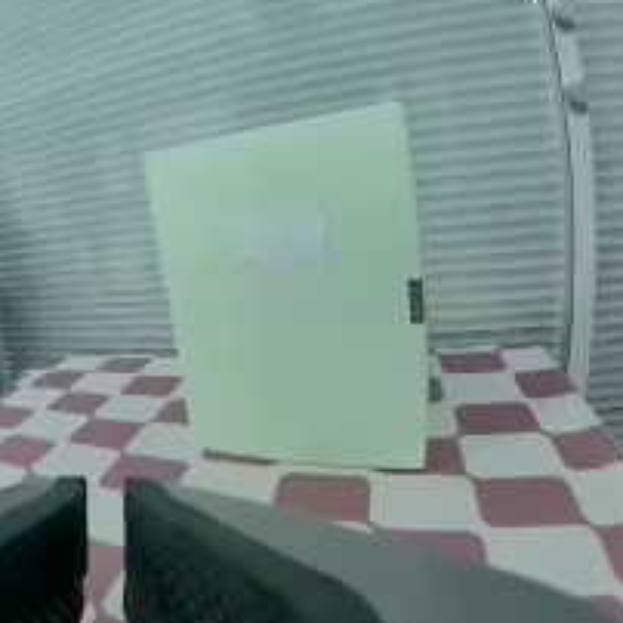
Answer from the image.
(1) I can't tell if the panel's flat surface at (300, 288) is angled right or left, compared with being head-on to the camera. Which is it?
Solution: left
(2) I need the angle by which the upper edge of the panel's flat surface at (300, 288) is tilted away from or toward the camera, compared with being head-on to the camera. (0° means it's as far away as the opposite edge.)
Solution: 15° toward the camera
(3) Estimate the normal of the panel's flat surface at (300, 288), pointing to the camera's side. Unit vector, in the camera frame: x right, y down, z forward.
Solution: [-0.19, 0.30, -0.94]
